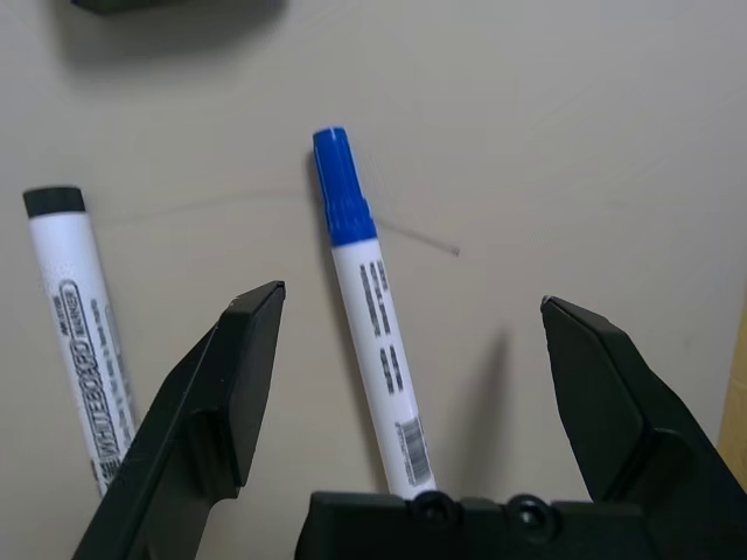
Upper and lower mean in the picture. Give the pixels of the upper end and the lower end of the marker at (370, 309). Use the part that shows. (326, 129) and (415, 497)
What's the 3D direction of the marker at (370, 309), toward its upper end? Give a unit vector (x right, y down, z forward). (-0.23, -0.97, -0.06)
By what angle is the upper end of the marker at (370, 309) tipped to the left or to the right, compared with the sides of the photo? to the left by 14°
